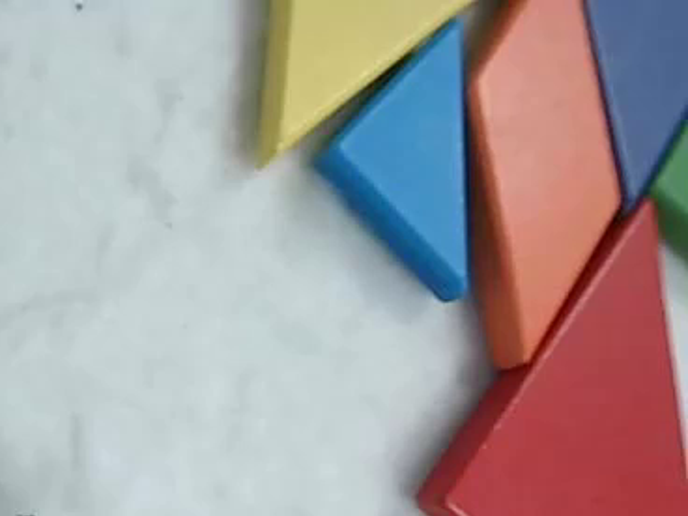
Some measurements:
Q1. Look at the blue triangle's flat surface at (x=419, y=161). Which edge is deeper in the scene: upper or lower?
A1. Upper

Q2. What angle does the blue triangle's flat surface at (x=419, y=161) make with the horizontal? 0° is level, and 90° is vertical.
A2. 7°

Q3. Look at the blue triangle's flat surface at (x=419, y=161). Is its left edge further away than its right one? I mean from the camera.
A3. No

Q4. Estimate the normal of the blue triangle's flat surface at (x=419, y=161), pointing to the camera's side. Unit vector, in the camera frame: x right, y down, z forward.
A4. (0.49, -0.28, -0.83)

